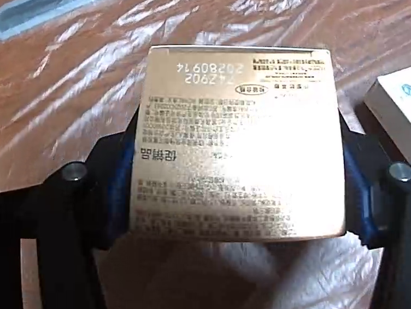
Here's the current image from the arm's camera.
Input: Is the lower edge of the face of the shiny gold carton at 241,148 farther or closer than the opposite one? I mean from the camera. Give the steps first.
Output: Normal (right, down, forward): [-0.04, -0.18, -0.98]
Result: Closer
